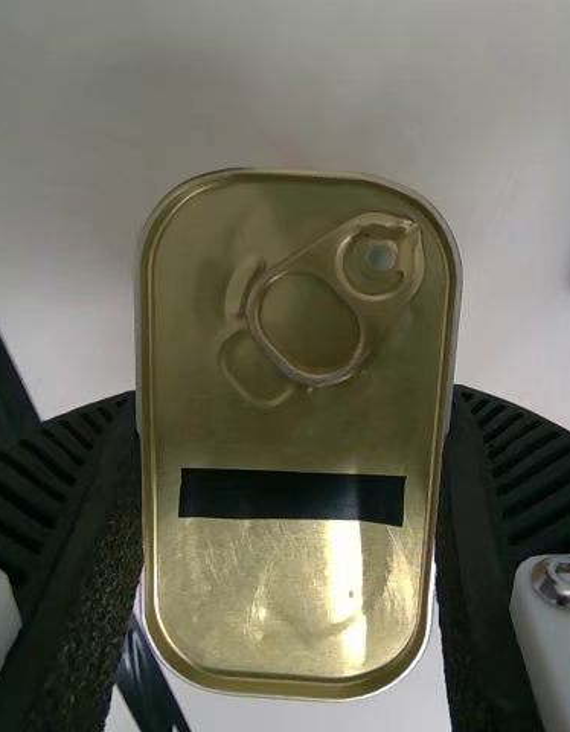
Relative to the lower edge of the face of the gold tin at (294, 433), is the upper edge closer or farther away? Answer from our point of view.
closer
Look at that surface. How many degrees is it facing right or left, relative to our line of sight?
left by 4 degrees
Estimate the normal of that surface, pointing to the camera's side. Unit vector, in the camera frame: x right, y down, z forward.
(-0.09, 0.13, -0.99)
